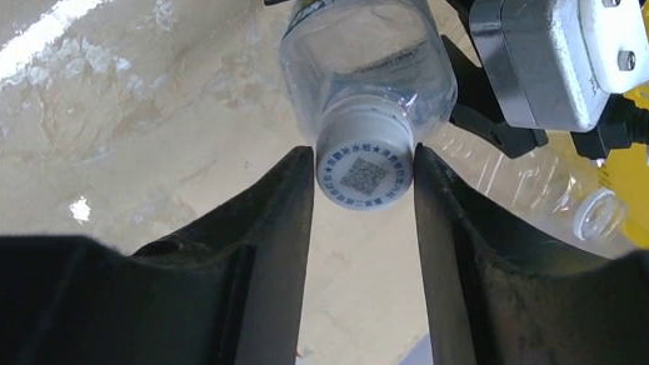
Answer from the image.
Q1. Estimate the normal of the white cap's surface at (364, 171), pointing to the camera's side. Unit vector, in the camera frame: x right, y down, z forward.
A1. (-0.03, 0.64, -0.77)

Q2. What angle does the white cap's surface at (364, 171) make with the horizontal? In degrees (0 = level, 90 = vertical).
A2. 30°

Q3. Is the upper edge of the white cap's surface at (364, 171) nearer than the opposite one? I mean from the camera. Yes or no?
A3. yes

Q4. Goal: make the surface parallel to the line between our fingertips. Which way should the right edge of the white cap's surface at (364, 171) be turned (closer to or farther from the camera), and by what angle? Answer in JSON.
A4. {"turn": "closer", "degrees": 2}

